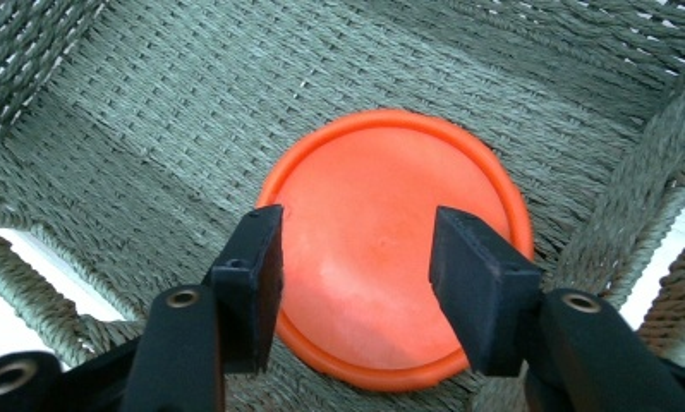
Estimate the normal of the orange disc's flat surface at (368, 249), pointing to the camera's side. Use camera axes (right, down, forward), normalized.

x=-0.14, y=-0.19, z=-0.97

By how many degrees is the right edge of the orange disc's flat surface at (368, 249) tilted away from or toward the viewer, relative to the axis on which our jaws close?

Toward by 12 degrees

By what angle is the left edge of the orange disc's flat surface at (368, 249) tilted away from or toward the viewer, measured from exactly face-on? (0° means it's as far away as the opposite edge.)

Away by 4 degrees

